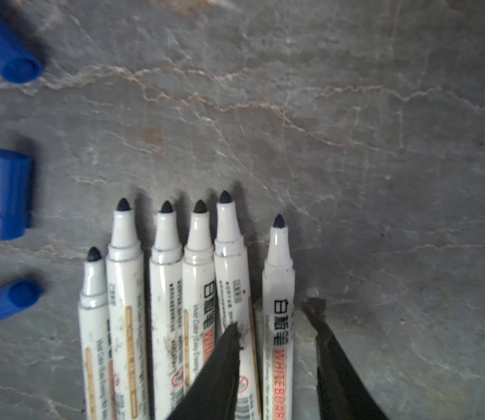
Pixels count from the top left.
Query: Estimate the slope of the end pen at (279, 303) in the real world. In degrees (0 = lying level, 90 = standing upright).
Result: 1 deg
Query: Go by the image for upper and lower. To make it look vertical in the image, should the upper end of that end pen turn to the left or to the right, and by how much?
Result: 0 deg
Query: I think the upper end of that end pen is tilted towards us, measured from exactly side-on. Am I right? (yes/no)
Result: Yes
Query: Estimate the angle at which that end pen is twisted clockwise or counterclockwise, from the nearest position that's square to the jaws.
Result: 0 deg
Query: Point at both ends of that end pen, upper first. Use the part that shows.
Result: (278, 214) and (279, 419)
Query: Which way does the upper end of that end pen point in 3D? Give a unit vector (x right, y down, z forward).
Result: [-0.04, -0.97, -0.25]
